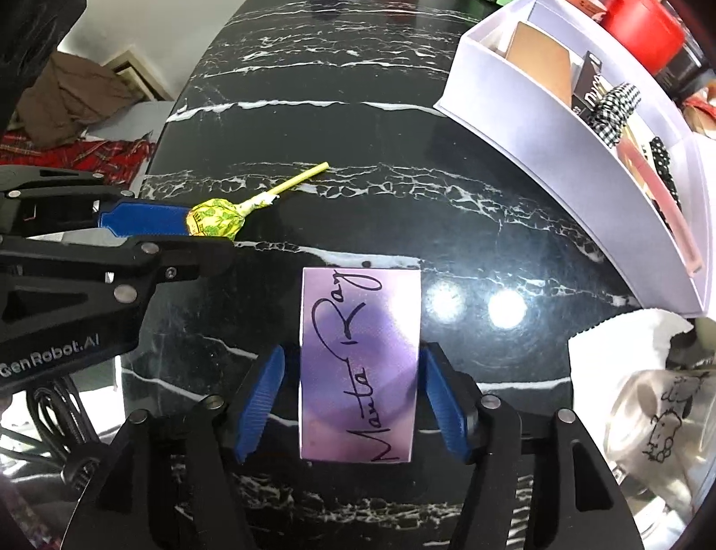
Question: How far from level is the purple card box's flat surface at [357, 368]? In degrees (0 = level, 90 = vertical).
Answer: 1°.

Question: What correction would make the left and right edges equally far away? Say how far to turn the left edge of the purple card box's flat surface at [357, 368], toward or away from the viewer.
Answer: Turn it toward the viewer by 2°.

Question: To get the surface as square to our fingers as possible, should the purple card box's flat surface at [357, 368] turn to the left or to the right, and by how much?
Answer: Turn it to the right by 3°.

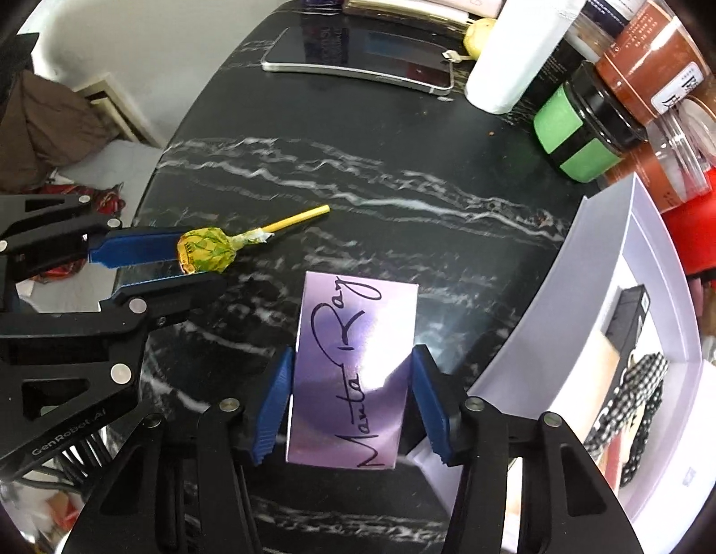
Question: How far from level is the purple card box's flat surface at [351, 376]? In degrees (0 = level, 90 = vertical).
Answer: 3°.

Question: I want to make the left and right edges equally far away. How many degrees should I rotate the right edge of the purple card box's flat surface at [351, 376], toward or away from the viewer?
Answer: Turn it toward the viewer by 6°.

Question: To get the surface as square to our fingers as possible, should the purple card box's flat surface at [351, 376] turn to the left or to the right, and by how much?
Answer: Turn it to the left by 6°.

